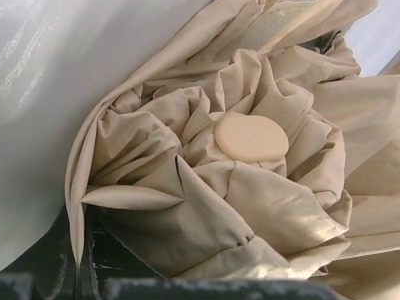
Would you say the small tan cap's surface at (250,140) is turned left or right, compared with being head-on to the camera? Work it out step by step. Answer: Normal (right, down, forward): (0.47, -0.48, -0.74)
Result: right
